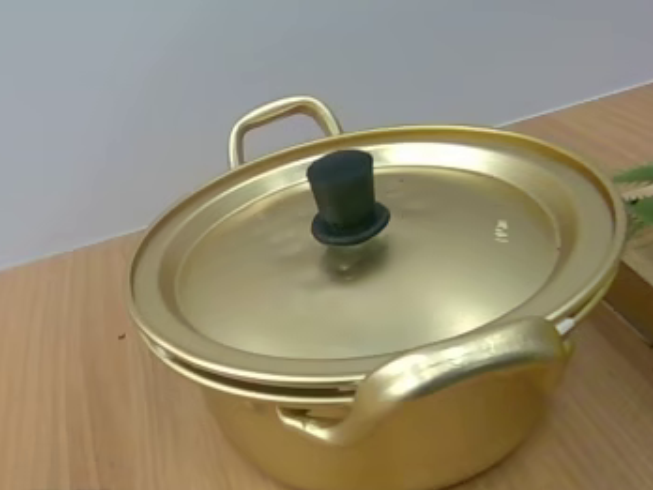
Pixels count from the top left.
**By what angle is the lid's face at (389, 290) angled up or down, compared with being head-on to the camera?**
Up by 56°

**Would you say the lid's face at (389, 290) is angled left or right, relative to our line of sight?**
Left

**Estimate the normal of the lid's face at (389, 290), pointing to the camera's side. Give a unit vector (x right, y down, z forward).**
x=-0.17, y=-0.85, z=-0.49

